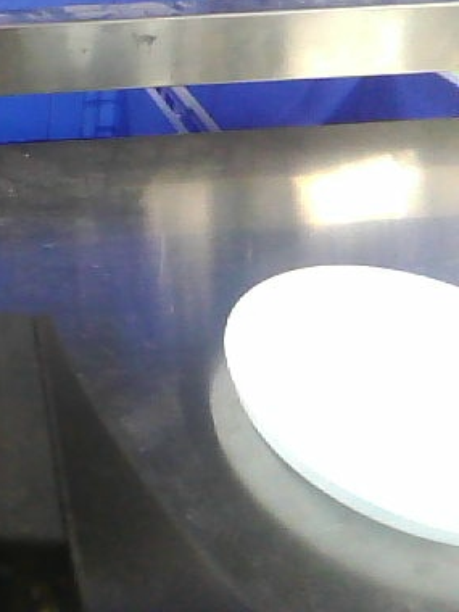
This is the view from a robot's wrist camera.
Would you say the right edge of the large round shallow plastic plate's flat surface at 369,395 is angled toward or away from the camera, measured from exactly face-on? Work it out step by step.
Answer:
Normal (right, down, forward): (0.20, -0.77, -0.60)
Result: Away from the camera
